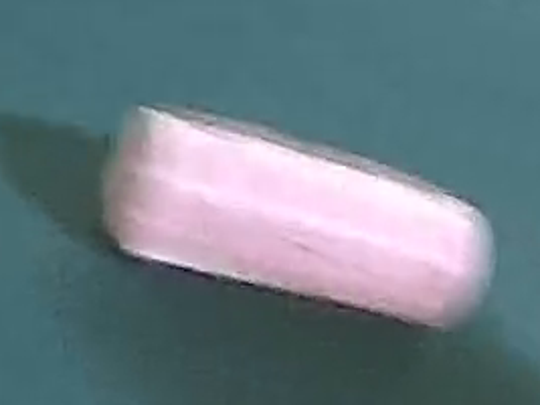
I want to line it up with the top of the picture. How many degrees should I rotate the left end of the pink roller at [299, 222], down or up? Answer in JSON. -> {"turn": "down", "degrees": 16}
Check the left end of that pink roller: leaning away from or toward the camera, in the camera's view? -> toward
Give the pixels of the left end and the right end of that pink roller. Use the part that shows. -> [109, 169] and [487, 278]
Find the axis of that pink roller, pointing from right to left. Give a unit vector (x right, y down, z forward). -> [-0.87, -0.24, -0.44]
